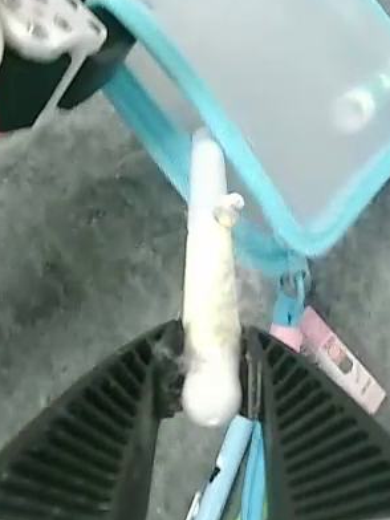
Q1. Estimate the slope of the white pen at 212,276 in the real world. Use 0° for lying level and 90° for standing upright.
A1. 35°

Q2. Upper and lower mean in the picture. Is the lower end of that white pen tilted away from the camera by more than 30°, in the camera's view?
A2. no

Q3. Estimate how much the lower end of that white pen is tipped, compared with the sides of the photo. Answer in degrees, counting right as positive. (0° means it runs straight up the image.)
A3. 1

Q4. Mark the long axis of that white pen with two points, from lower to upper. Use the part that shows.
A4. 215,426 and 208,129

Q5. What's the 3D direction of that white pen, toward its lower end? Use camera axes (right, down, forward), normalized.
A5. (-0.01, 0.62, -0.79)

